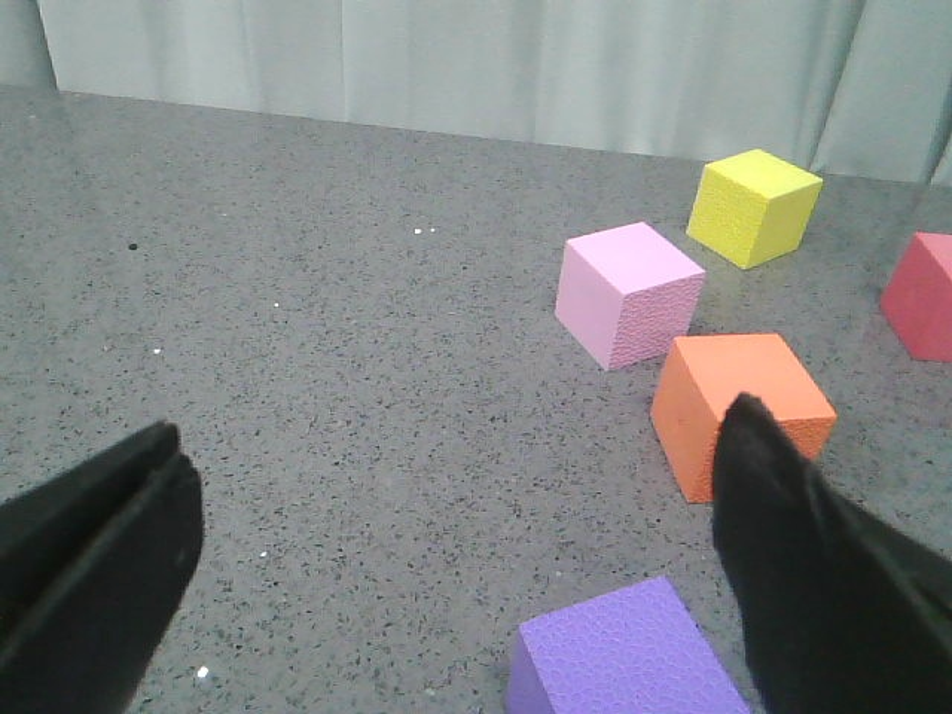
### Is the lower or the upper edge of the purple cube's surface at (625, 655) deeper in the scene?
the upper edge

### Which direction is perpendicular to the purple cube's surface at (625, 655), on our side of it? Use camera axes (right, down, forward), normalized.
x=0.04, y=-0.76, z=-0.65

